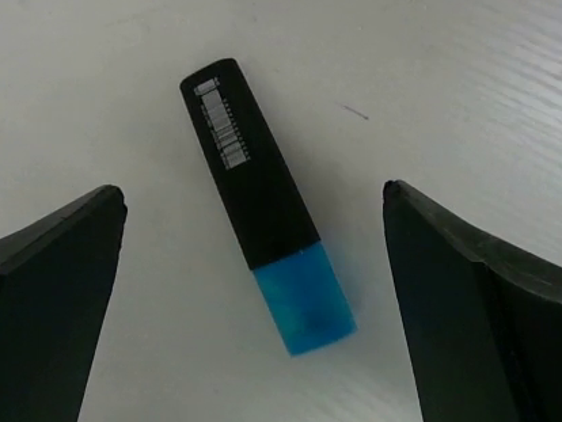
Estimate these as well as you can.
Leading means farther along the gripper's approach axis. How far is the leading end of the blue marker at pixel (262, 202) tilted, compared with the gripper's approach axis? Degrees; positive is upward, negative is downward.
31

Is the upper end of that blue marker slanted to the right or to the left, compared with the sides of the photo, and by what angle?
to the left by 24 deg

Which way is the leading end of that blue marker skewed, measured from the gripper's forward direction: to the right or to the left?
to the left

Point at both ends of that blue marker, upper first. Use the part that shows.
(204, 68) and (325, 345)

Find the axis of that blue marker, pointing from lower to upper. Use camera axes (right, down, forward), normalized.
x=-0.40, y=-0.91, z=-0.01

